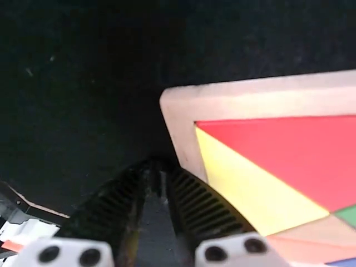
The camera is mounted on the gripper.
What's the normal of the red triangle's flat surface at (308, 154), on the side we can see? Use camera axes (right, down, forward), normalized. [-0.22, 0.72, -0.66]
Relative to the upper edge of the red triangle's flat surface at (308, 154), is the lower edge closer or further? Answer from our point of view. Further.
